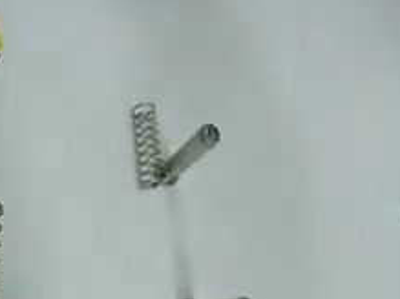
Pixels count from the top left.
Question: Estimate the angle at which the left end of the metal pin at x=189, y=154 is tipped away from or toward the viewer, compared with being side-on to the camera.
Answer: Away by 53 deg.

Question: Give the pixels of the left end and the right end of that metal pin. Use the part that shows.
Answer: x=161, y=180 and x=216, y=126

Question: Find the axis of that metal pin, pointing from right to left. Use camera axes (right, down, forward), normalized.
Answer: x=-0.47, y=0.42, z=0.78

